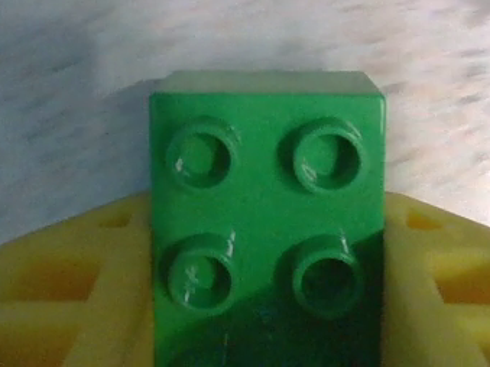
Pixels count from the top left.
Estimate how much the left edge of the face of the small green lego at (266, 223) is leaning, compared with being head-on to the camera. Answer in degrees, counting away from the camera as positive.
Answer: -2
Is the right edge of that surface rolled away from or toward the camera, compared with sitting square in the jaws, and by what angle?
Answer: 2 degrees away from the camera
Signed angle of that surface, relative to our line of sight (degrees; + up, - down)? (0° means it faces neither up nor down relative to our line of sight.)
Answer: -19
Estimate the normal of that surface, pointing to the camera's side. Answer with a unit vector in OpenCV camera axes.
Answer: (-0.01, 0.26, -0.97)
